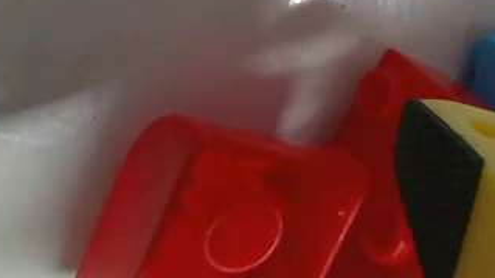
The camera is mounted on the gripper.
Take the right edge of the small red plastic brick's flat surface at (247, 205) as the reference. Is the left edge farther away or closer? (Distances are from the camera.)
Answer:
closer
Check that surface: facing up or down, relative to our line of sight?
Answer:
down
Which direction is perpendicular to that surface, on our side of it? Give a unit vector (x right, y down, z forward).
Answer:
x=0.35, y=0.51, z=-0.78
